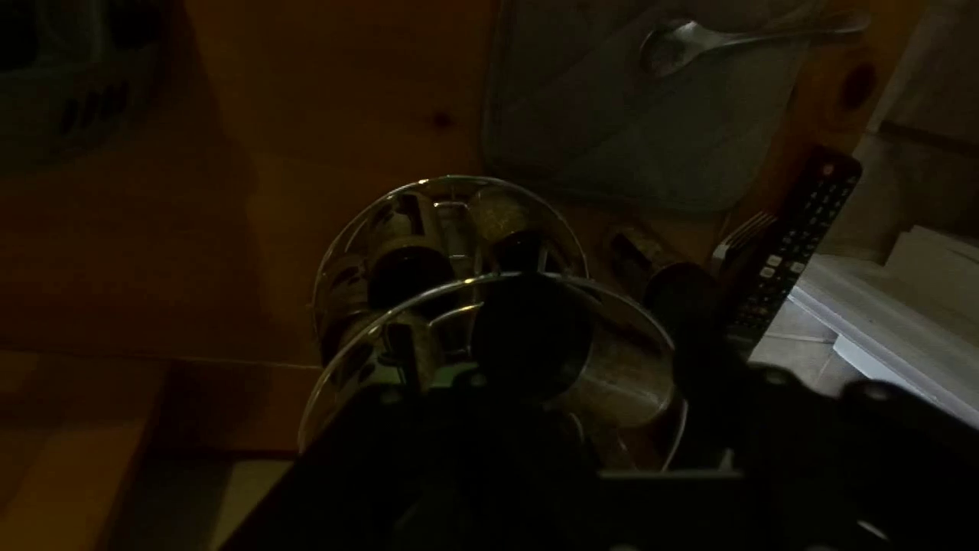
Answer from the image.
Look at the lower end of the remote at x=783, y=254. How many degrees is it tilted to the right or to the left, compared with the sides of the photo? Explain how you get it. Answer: Ends: lower x=728, y=346; upper x=843, y=154
Result: 31 degrees left.
